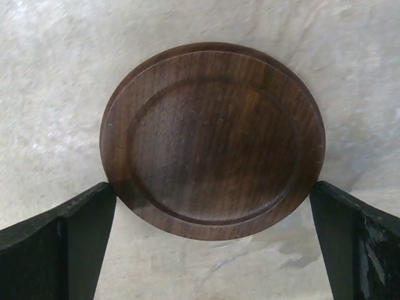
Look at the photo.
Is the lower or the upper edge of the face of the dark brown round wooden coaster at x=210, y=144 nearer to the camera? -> upper
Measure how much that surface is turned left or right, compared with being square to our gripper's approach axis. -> 1° left
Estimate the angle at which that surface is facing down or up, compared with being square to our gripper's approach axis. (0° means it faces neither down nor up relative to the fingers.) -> 25° up
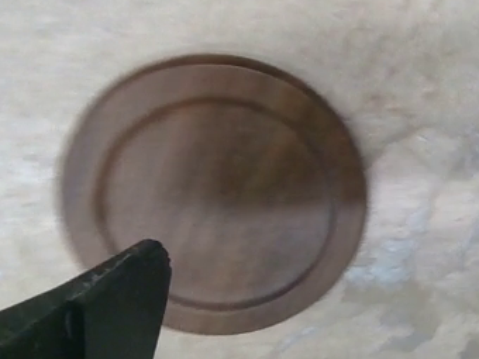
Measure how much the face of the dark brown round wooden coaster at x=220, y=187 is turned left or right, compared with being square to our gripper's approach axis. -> 8° right
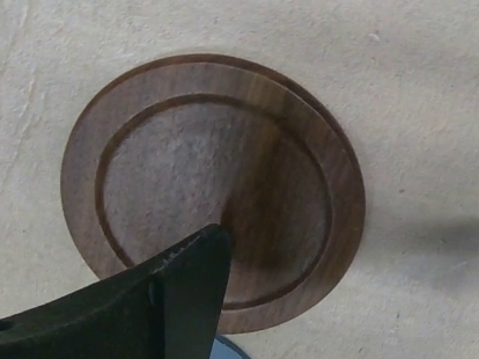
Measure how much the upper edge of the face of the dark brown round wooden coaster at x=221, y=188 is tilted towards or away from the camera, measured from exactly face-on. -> 22° towards
